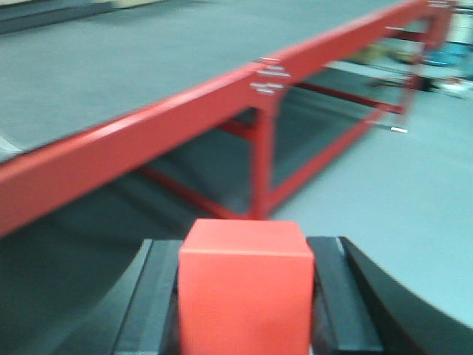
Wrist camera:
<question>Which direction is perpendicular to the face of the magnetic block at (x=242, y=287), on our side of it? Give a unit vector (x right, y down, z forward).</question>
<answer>(-0.01, 0.24, -0.97)</answer>
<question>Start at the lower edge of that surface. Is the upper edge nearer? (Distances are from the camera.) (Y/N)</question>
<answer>Y</answer>
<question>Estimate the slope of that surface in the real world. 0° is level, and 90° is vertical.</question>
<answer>68°</answer>
